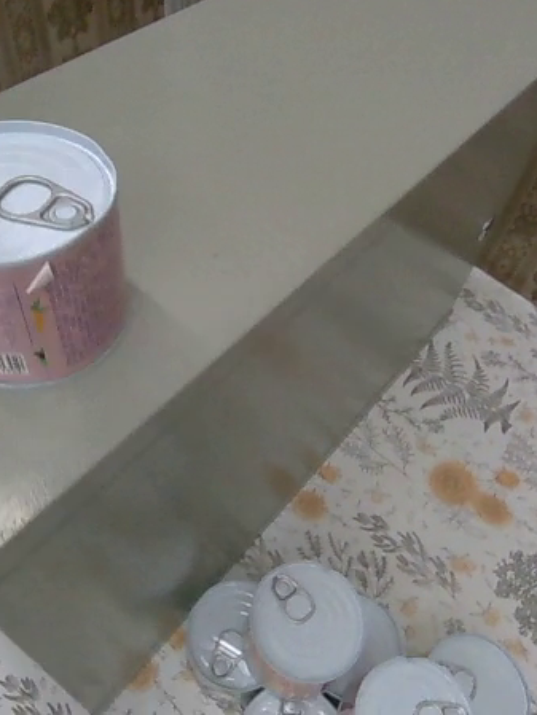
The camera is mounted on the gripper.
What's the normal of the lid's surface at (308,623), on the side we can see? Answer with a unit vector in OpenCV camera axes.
x=0.10, y=-0.60, z=-0.80
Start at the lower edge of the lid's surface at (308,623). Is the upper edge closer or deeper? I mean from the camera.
Deeper.
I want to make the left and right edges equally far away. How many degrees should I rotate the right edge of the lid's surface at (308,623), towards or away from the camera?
Turn it towards the camera by 9°.
